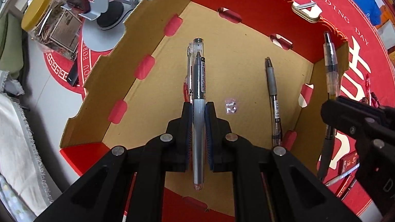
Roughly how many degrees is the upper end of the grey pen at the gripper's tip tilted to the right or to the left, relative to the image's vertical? 0 deg.
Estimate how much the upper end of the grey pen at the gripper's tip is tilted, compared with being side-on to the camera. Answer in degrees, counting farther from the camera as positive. 2
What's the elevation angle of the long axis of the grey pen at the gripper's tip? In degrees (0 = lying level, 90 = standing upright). 1 deg.
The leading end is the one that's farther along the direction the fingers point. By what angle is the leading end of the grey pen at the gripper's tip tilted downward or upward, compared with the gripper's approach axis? 56 deg up.
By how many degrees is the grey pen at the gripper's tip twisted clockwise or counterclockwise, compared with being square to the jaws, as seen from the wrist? 0 deg.
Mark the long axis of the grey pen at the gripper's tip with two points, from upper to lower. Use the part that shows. (198, 38) and (198, 190)
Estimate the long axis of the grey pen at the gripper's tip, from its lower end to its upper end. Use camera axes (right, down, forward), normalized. (0.00, -1.00, 0.05)
